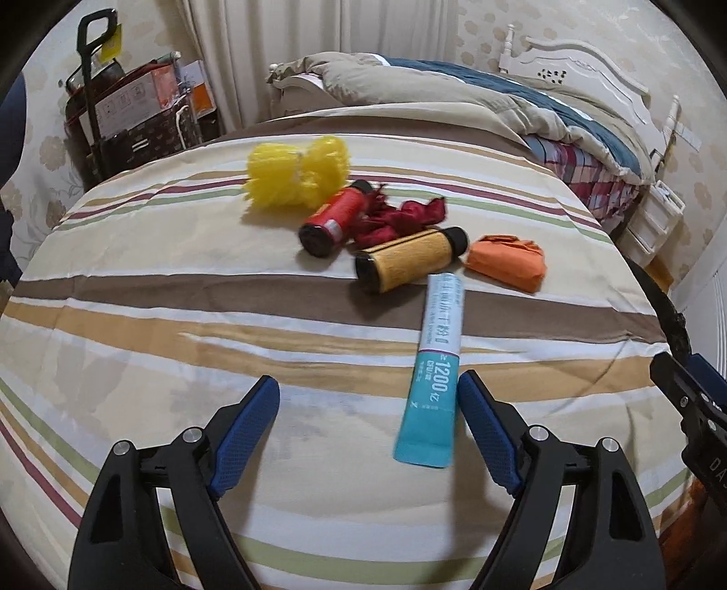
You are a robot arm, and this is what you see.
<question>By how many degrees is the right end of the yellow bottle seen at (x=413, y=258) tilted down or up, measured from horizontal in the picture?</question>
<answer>21 degrees up</answer>
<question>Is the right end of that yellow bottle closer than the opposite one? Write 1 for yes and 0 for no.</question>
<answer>0</answer>
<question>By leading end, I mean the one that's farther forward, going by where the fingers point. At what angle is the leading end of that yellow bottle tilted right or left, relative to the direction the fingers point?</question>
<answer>61 degrees right</answer>
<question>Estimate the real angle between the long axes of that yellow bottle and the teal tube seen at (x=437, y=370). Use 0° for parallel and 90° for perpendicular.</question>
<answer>46 degrees</answer>
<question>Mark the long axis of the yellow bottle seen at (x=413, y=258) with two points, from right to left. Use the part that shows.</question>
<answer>(x=468, y=237) and (x=358, y=280)</answer>
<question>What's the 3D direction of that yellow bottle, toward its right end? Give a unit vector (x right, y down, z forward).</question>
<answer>x=0.84, y=-0.37, z=0.39</answer>
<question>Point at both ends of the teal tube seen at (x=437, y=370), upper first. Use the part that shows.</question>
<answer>(x=446, y=273) and (x=422, y=466)</answer>
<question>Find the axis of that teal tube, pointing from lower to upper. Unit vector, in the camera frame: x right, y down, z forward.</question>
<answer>x=0.22, y=-0.81, z=0.54</answer>
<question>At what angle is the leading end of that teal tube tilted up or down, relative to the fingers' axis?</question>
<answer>43 degrees up</answer>
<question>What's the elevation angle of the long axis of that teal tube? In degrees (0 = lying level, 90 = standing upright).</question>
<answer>4 degrees</answer>
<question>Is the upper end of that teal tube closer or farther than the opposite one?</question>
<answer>farther</answer>
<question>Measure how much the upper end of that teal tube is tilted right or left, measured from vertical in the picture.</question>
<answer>7 degrees right</answer>
